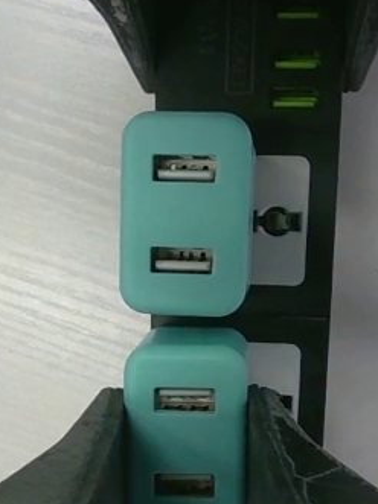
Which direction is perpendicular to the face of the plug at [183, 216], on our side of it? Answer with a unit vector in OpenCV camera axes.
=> (-0.05, 0.03, -1.00)
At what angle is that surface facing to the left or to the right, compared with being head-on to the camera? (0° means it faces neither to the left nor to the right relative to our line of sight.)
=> 3° left
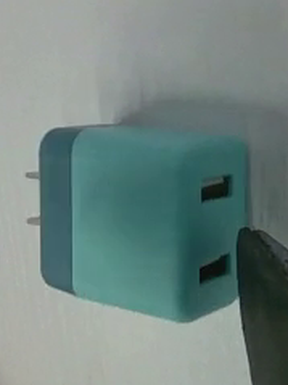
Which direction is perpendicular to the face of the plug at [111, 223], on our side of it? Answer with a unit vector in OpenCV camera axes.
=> (-0.60, 0.10, -0.79)
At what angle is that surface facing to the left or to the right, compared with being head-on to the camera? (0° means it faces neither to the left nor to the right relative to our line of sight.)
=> 40° left
